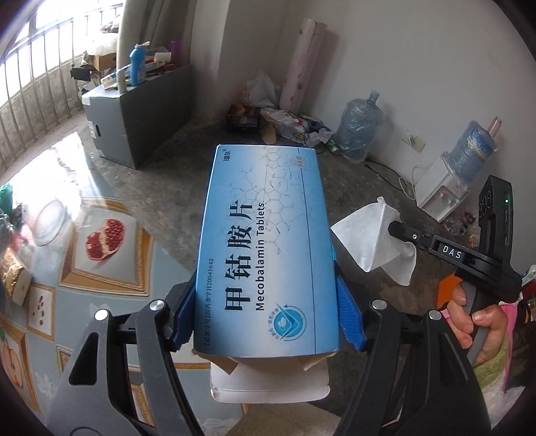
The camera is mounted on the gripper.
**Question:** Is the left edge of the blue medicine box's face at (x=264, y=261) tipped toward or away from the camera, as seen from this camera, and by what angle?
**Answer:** 3 degrees toward

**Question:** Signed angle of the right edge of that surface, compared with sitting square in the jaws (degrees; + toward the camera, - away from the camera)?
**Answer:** -4

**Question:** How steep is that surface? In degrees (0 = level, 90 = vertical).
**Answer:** 9 degrees

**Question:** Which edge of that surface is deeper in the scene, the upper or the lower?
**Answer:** upper

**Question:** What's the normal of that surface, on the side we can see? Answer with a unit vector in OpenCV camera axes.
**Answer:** x=0.07, y=-0.50, z=-0.86

